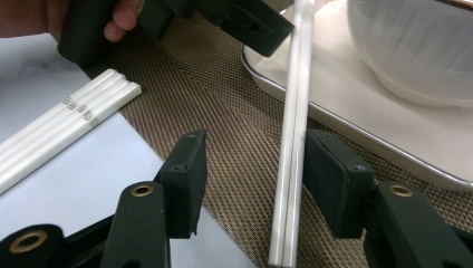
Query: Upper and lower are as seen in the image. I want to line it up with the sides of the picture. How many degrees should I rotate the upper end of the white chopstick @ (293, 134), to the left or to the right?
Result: Turn it left by 5 degrees
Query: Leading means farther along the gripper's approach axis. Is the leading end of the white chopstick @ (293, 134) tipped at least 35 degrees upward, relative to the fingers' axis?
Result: Yes
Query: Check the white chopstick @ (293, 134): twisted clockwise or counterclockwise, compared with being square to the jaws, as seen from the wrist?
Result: CW
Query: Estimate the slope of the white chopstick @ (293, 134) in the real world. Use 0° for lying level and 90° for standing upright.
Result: 9 degrees
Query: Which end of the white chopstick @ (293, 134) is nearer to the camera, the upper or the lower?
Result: Lower
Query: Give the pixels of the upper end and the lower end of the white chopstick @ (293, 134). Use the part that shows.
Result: (305, 0) and (281, 267)
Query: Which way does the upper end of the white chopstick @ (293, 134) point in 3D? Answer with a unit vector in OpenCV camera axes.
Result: [0.17, -0.91, 0.38]
